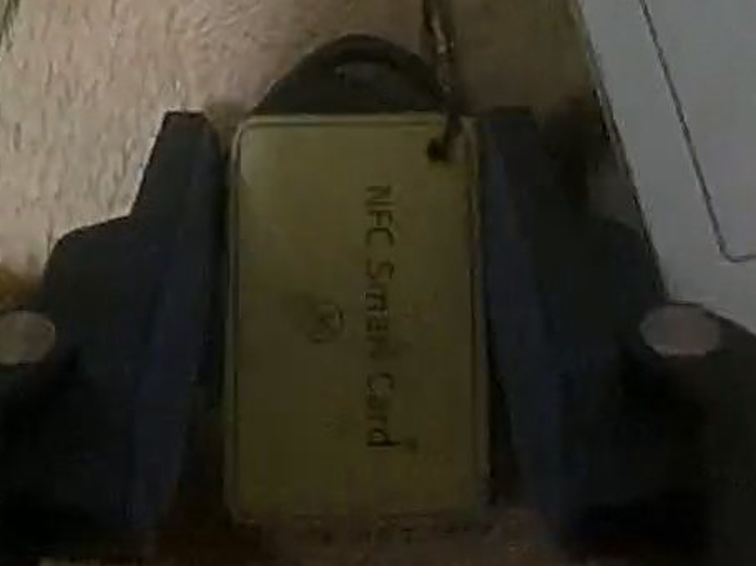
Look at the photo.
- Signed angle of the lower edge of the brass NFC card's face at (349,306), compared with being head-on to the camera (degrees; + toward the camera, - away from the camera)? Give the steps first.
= Normal (right, down, forward): [-0.02, -0.09, -1.00]
Result: 4
